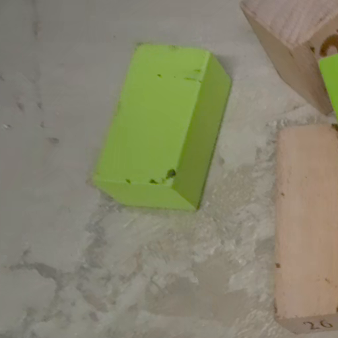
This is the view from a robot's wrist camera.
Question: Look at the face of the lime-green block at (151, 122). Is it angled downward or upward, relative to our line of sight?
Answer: upward

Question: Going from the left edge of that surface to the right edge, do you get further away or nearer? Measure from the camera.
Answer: nearer

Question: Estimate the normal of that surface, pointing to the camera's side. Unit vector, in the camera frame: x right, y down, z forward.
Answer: x=-0.51, y=-0.55, z=-0.65

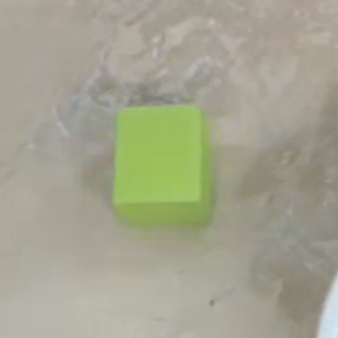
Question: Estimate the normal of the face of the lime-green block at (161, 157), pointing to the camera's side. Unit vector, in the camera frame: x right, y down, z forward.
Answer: x=-0.14, y=-0.28, z=-0.95

